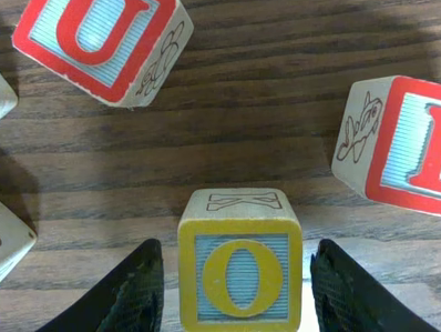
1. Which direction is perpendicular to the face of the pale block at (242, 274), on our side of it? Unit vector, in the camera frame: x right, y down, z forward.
x=-0.04, y=0.15, z=-0.99
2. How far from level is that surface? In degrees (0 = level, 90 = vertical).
1°
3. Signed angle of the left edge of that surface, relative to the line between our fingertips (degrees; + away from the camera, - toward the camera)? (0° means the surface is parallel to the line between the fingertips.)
0
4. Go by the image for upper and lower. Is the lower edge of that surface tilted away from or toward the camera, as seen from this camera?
away
